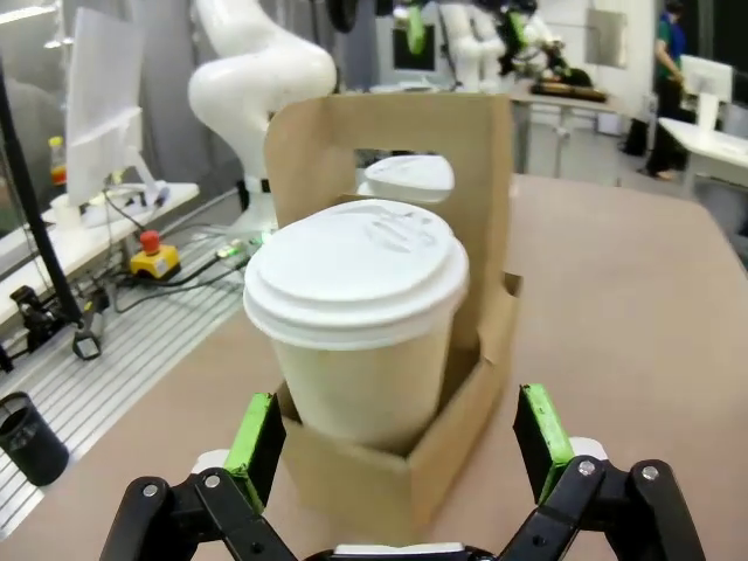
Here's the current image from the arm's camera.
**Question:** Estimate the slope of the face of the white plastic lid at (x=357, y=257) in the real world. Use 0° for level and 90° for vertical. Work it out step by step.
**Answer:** Normal (right, down, forward): (-0.07, -0.79, -0.61)
Up: (-0.08, -0.85, -0.52)
Result: 7 degrees

